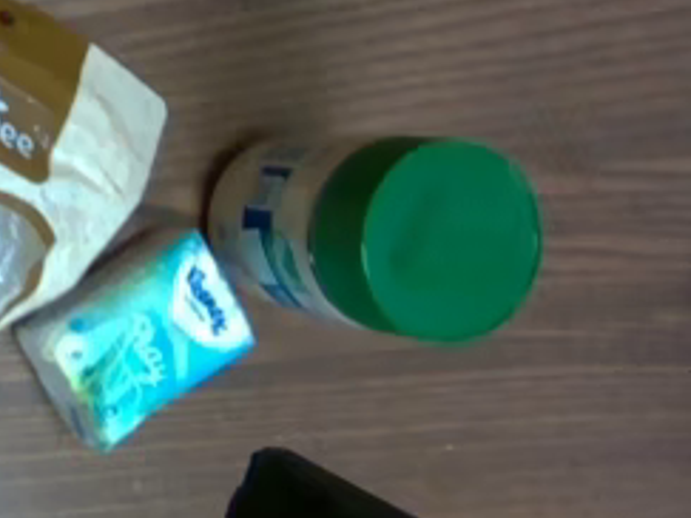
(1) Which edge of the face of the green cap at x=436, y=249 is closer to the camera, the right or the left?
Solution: The left edge.
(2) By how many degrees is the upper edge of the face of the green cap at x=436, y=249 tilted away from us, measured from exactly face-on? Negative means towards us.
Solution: -7
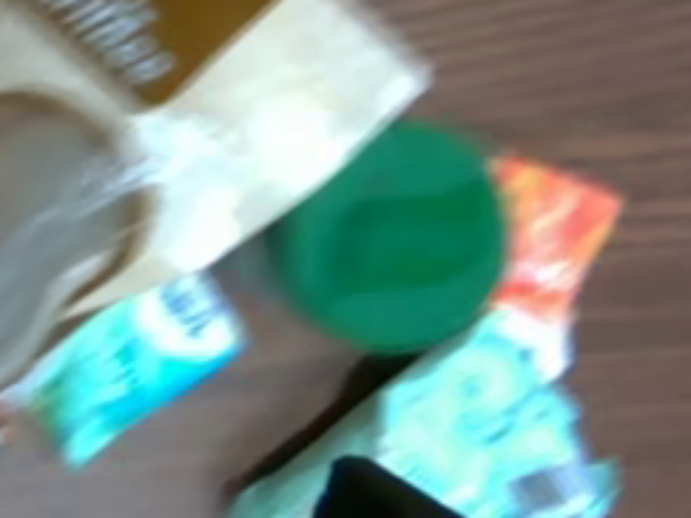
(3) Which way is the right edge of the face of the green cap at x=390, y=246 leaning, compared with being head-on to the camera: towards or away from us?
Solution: Away from us.
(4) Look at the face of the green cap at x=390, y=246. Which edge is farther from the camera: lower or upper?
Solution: The lower edge.
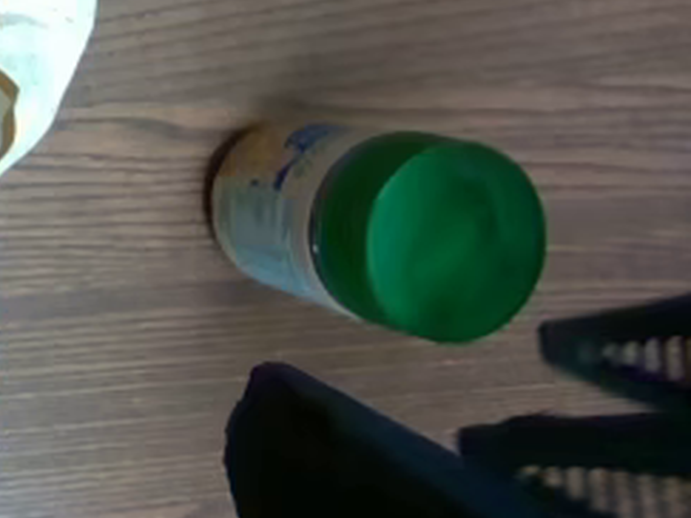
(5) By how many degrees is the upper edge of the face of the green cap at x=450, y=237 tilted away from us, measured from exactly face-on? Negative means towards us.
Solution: -4
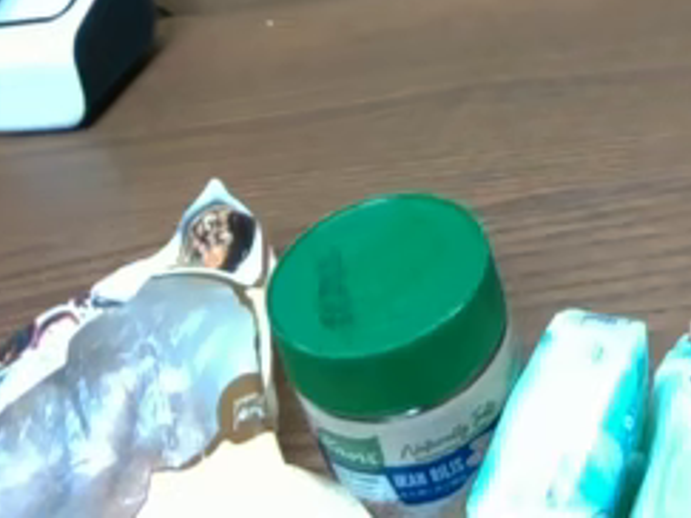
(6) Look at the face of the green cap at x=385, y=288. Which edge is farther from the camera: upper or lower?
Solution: The upper edge.
